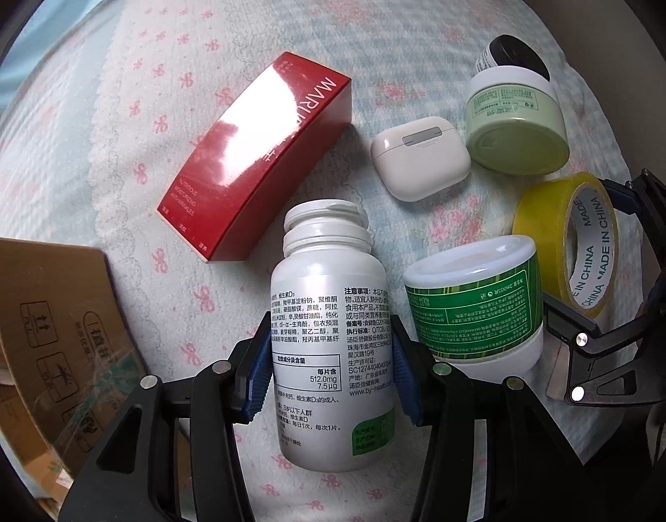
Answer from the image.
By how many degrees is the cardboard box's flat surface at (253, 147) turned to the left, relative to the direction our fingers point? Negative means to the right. -3
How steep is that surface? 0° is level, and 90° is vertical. 4 deg.
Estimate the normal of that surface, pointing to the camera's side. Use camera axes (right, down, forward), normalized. (0.07, 0.03, -1.00)
